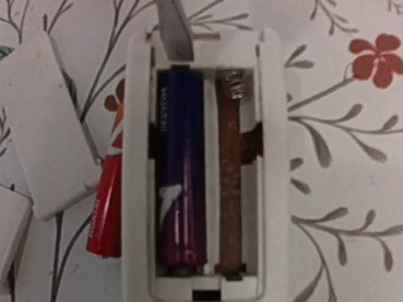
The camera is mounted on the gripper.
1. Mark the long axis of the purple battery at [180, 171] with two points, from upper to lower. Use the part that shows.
[180, 68] and [182, 274]
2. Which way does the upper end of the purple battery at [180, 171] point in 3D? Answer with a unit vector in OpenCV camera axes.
[-0.02, -0.97, 0.23]
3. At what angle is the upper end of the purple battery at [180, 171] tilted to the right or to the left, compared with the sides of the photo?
To the left by 1°
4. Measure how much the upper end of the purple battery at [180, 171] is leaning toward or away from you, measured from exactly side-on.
Away from me by 11°
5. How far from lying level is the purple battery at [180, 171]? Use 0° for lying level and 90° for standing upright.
0°
